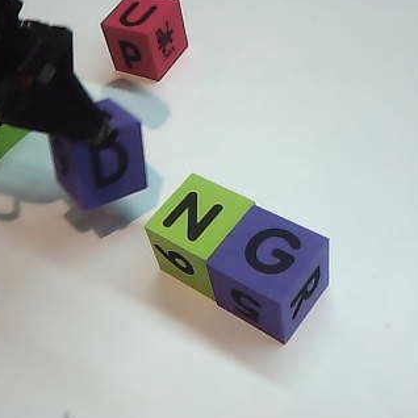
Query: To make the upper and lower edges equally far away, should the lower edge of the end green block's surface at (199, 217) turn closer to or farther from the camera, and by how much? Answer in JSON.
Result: {"turn": "farther", "degrees": 38}
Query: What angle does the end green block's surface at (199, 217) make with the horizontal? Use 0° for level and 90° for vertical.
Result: 0 degrees
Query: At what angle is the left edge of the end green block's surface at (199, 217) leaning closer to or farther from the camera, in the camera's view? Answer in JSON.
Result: {"direction": "farther", "degrees": 12}
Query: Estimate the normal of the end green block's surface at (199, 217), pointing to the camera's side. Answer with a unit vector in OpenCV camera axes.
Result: x=-0.15, y=-0.62, z=-0.77
